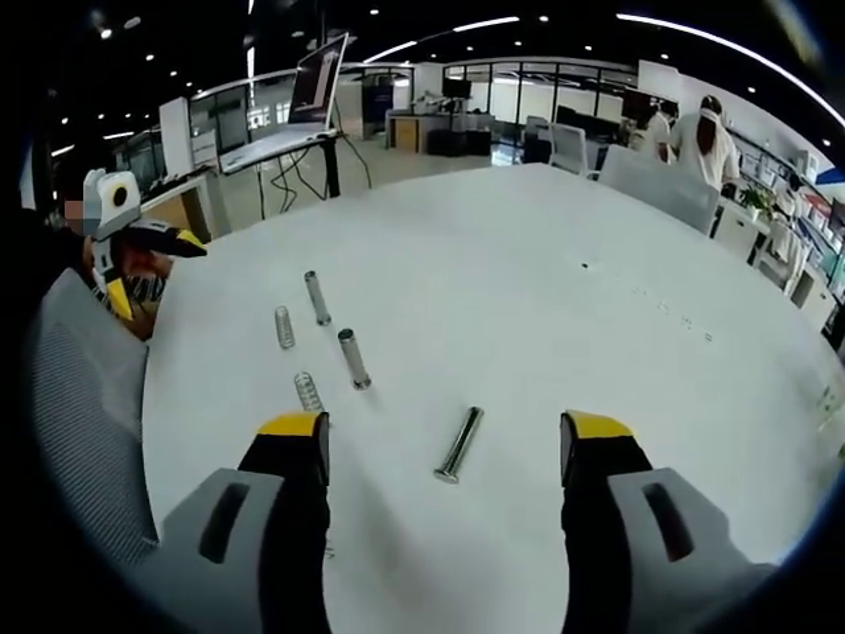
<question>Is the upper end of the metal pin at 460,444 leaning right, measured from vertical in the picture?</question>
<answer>yes</answer>
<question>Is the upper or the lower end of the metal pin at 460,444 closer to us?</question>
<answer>lower</answer>
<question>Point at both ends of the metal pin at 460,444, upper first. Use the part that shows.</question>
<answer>477,407 and 443,481</answer>
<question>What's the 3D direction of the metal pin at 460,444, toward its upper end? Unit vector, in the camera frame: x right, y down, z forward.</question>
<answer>(0.44, -0.60, 0.67)</answer>
